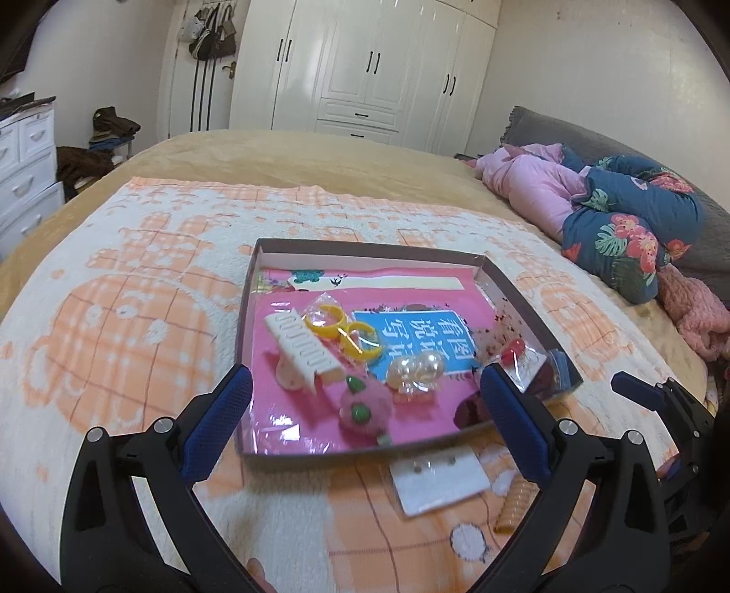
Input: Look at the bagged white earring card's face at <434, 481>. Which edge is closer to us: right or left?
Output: Left.
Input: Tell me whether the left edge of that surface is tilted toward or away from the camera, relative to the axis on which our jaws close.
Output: Toward.
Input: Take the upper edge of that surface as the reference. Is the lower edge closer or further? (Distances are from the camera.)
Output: Closer.
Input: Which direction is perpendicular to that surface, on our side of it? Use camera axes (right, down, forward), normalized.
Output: x=0.17, y=-0.78, z=-0.61
